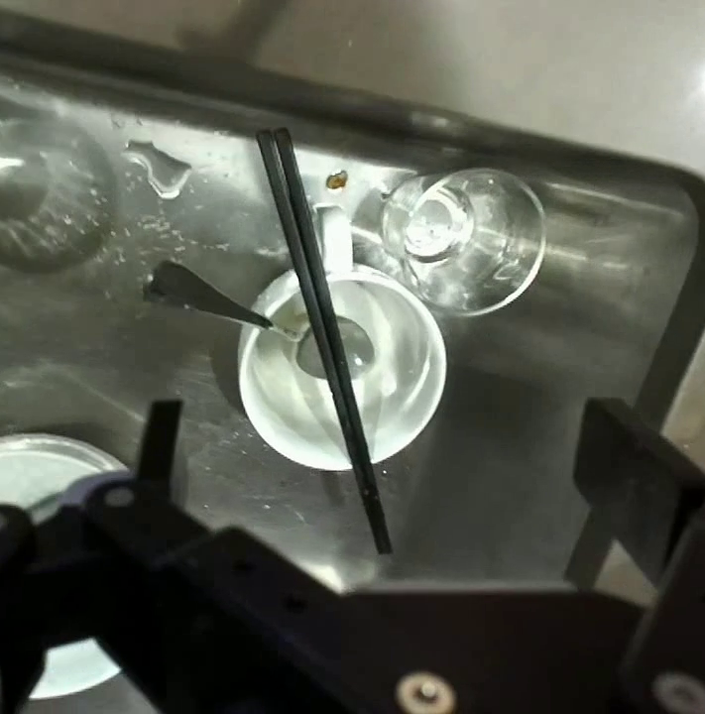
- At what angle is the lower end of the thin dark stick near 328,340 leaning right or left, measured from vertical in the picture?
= 15 degrees right
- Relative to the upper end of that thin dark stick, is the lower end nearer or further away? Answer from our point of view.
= Further away
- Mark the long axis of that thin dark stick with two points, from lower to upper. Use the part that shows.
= 385,553 and 271,128
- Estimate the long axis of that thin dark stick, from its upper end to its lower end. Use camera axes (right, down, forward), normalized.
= [0.23, 0.90, 0.38]
